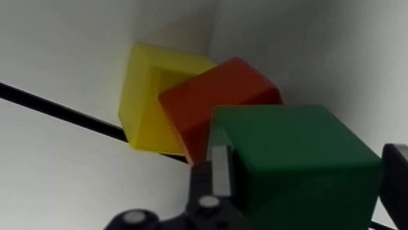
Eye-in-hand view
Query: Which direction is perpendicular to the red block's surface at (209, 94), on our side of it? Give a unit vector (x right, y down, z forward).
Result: (-0.38, -0.78, -0.50)
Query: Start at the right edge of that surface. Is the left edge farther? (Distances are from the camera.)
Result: yes
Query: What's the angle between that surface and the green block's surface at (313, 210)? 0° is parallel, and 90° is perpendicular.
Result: 85 degrees
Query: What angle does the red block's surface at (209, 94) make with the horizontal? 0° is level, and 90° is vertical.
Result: 88 degrees
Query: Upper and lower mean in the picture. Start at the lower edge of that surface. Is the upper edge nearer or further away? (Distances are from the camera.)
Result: further away
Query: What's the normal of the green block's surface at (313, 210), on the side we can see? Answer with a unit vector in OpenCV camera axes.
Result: (0.14, 0.40, -0.90)
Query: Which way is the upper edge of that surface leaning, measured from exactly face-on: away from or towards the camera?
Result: towards the camera
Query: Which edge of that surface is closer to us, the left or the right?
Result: the left edge
